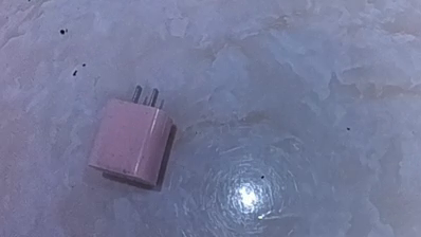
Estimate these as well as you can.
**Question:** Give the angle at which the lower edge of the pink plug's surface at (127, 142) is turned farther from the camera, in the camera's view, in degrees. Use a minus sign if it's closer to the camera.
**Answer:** -19

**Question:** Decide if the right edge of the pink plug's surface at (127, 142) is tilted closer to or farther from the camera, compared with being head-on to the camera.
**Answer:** Closer

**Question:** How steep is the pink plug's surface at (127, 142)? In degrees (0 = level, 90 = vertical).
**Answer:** 2 degrees

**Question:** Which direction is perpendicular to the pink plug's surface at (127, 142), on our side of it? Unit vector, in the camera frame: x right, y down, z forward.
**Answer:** x=-0.19, y=-0.36, z=-0.91

